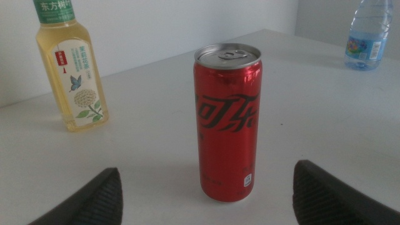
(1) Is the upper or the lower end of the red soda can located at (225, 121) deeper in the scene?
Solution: Lower.
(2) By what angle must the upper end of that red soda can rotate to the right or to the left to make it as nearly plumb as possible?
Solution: Turn it 1° right.
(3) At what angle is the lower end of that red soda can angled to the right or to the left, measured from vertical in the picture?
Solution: 1° left.
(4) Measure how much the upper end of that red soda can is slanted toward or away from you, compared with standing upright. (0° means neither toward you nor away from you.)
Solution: 1° away.
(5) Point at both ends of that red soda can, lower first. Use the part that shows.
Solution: (225, 201) and (226, 43)
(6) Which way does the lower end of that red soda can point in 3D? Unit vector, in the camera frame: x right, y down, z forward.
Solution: (0.04, 0.86, 0.50)
